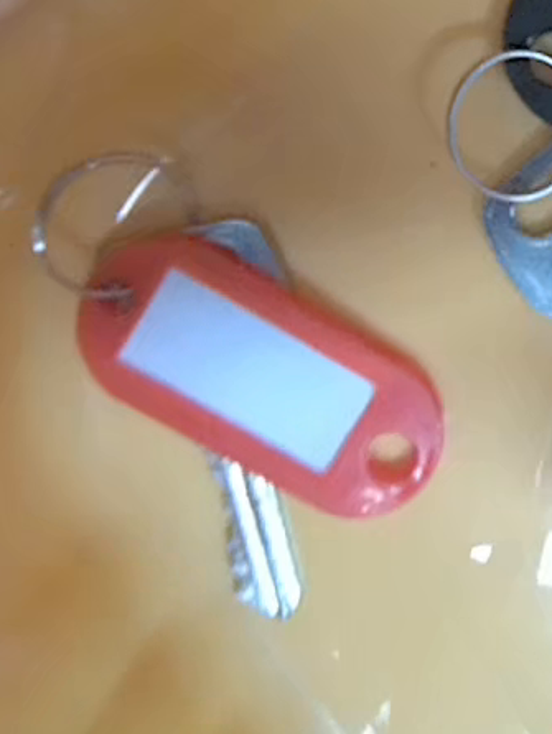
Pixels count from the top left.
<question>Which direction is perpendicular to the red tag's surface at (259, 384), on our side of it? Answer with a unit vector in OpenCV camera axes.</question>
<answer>(-0.21, 0.37, -0.91)</answer>
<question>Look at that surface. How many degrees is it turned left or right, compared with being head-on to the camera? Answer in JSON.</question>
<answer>{"direction": "left", "degrees": 14}</answer>
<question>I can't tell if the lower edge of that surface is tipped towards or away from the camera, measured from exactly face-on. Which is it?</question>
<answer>away</answer>
